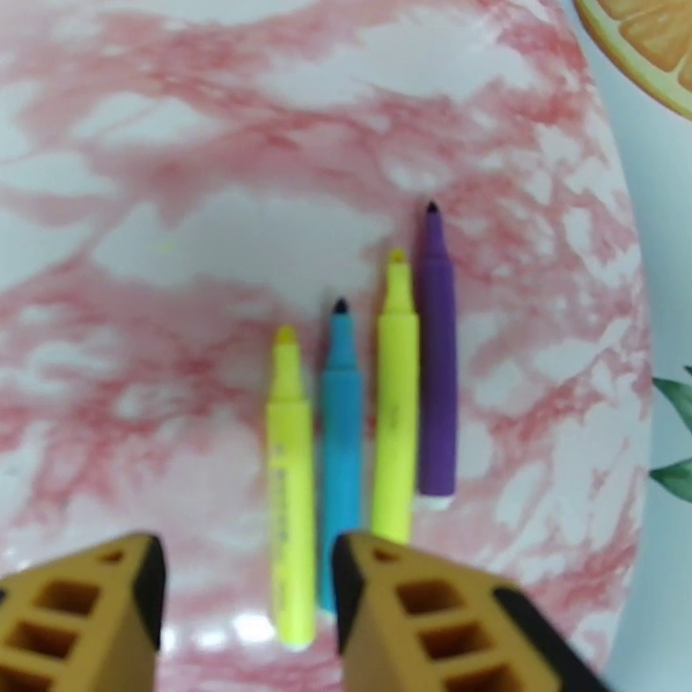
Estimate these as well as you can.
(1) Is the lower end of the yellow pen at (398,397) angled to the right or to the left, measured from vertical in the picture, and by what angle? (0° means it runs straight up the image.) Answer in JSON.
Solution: {"direction": "left", "degrees": 1}
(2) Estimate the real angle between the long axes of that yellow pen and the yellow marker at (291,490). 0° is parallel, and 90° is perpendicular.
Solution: 5°
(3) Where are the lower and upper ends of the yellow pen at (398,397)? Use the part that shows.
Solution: (391,543) and (395,249)
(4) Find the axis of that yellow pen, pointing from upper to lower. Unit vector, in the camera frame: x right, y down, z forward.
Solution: x=0.00, y=0.99, z=-0.12
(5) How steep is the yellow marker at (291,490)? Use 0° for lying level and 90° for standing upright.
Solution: 2°
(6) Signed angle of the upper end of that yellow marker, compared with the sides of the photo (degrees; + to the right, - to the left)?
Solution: -2
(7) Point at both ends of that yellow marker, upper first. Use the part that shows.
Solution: (284,326) and (295,648)
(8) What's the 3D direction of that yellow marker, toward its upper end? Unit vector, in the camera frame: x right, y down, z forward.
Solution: x=-0.06, y=-1.00, z=0.07
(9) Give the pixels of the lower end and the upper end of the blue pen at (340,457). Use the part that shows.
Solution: (328,611) and (345,299)
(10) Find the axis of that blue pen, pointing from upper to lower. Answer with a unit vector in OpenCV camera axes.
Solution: x=-0.02, y=0.99, z=-0.10
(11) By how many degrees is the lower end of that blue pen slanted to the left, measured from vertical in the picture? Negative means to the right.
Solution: 3
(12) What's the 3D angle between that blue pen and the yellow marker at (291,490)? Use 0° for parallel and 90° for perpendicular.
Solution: 5°
